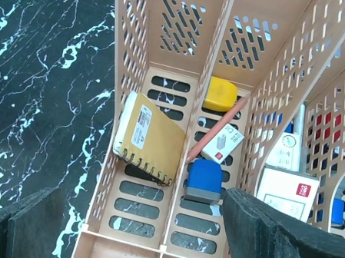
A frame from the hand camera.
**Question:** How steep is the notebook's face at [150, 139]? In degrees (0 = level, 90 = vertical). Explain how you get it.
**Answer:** Normal (right, down, forward): x=0.79, y=-0.09, z=-0.61
Up: x=0.08, y=-0.41, z=-0.91
Result: 49 degrees.

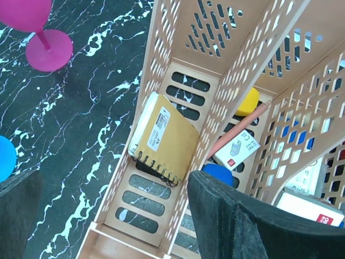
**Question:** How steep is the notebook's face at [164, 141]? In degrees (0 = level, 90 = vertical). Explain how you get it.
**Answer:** Normal (right, down, forward): x=0.78, y=0.07, z=-0.63
Up: x=0.12, y=-0.30, z=-0.95
Result: 48 degrees.

